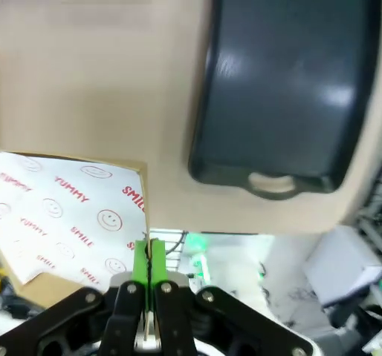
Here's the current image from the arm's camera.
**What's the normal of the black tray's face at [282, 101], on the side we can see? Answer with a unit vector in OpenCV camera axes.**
[0.17, 0.48, -0.86]

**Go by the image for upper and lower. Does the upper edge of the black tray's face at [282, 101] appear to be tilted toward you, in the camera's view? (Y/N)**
Y

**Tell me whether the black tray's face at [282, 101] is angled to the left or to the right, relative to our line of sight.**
right

